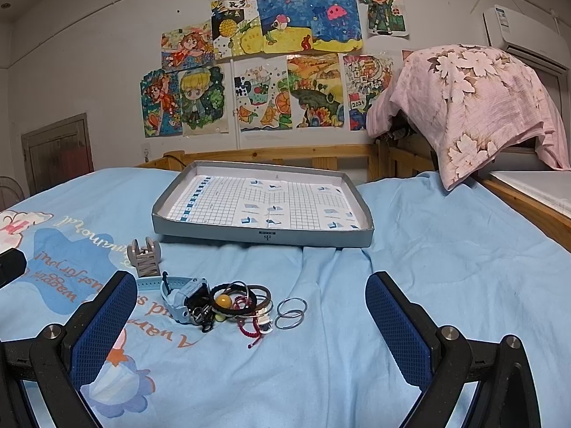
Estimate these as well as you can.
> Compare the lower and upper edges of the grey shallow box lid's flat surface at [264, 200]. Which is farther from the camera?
the upper edge
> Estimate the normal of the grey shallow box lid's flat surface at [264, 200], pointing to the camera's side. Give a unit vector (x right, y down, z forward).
(0.07, -0.84, -0.54)
